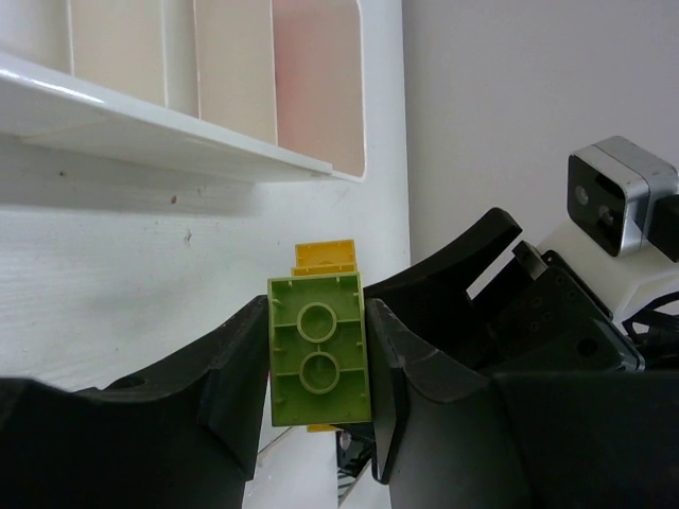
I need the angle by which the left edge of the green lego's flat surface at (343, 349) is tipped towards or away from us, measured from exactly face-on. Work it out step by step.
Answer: Normal (right, down, forward): [-0.01, -0.34, -0.94]
Result: 0 deg.
